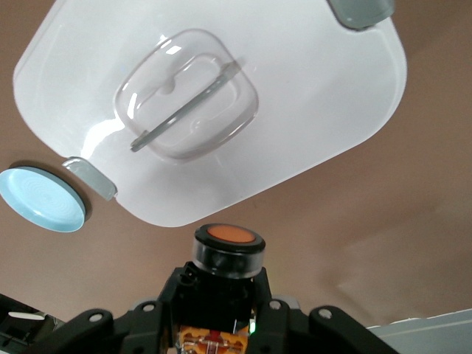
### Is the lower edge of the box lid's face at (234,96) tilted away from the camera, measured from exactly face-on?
yes

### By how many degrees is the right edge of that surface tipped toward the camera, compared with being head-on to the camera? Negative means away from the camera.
11

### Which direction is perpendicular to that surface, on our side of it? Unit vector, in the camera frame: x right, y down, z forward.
[-0.17, 0.62, -0.77]

